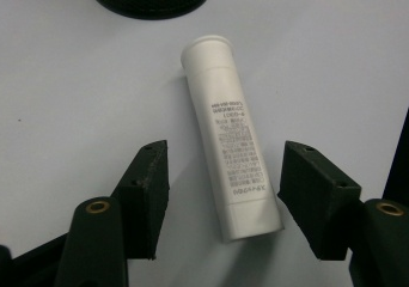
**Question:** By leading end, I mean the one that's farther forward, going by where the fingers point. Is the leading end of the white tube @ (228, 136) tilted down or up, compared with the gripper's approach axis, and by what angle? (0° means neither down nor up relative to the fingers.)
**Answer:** 47° up

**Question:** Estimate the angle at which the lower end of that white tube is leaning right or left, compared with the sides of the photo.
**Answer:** 15° right

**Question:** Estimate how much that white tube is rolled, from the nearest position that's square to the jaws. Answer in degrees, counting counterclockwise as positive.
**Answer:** 15

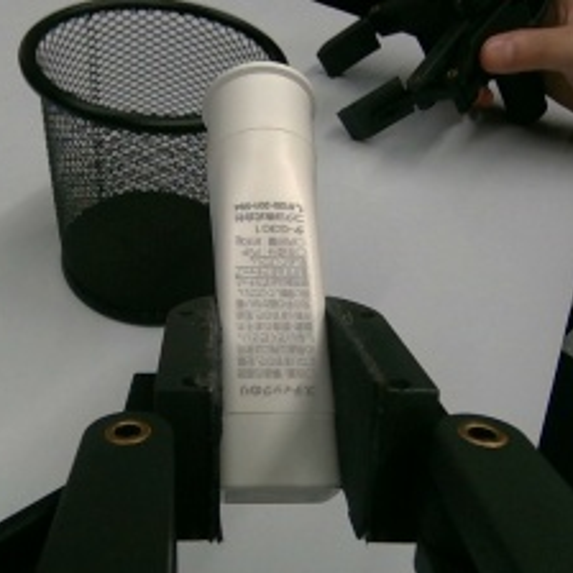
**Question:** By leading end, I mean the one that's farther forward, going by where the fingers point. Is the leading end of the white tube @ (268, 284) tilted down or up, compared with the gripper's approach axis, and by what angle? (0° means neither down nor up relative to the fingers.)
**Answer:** 50° up

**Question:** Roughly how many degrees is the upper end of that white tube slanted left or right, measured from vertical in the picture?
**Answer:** 5° left

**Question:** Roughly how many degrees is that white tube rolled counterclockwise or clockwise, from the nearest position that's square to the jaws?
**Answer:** 4° counterclockwise

